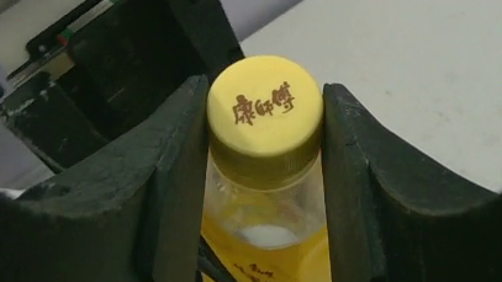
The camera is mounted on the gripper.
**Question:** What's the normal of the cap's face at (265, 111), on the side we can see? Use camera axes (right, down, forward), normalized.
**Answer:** (-0.10, -0.33, -0.94)

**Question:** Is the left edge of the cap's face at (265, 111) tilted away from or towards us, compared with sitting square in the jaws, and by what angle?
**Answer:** 4 degrees away

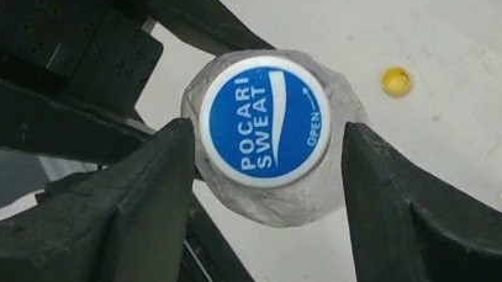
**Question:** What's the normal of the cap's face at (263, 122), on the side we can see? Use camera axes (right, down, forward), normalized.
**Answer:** (-0.12, -0.02, -0.99)

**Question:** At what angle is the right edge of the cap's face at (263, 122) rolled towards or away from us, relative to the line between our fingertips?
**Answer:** 4 degrees towards

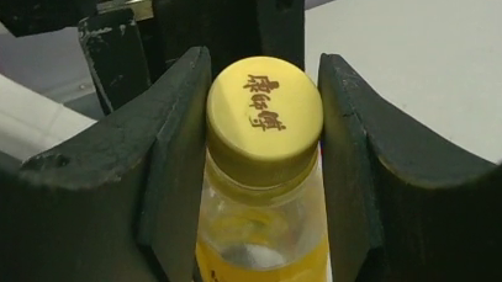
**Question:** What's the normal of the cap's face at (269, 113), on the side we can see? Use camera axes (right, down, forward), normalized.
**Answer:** (0.07, -0.51, -0.86)

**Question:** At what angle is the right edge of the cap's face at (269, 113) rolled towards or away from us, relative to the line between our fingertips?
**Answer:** 5 degrees away

